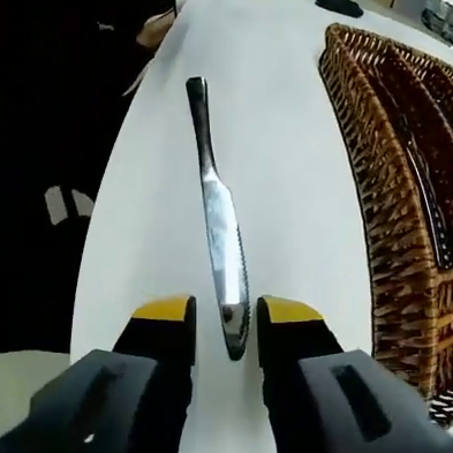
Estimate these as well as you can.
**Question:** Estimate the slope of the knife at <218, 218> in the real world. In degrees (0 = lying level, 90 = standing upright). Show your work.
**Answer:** Ends: upper <194, 77>; lower <245, 358>
Axis, lower to upper (right, down, forward): (-0.18, -0.92, 0.34)
Up: (0.00, -0.34, -0.94)
Result: 0 degrees

